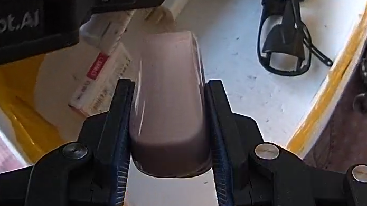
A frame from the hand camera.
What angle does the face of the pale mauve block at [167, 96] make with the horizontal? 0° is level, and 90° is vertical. 19 degrees
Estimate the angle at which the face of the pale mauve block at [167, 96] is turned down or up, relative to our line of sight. Up by 36 degrees
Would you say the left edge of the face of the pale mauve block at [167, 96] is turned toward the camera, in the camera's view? No
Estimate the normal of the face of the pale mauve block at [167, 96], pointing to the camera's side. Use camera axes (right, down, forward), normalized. [-0.10, -0.56, -0.82]
